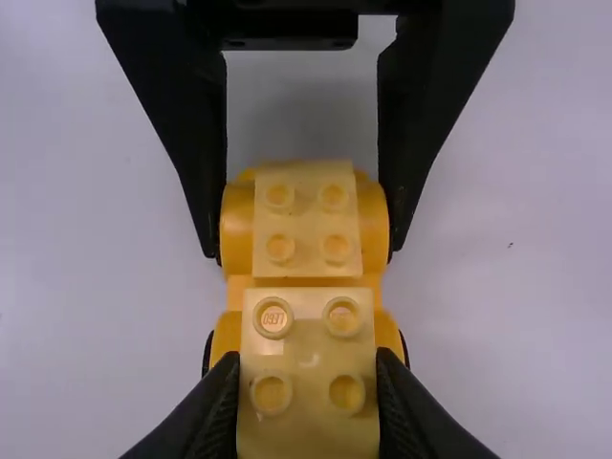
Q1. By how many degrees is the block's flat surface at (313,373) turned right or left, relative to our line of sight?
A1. Right by 1°.

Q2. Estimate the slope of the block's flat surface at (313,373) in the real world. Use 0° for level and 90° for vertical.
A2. 3°.

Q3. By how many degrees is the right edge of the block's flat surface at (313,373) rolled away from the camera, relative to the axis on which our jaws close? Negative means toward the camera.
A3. 0

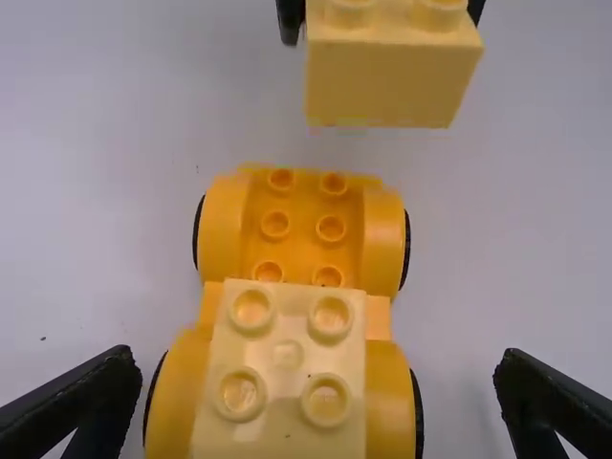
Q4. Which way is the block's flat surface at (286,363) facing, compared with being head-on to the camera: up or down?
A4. Up.

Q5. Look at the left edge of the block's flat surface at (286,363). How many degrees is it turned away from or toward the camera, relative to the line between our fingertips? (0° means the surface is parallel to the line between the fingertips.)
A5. Toward by 3°.

